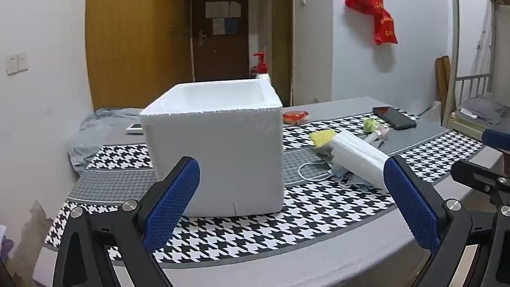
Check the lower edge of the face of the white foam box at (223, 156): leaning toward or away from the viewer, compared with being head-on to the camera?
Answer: away
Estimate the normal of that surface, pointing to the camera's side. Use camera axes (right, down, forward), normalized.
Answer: (0.07, 0.44, -0.89)
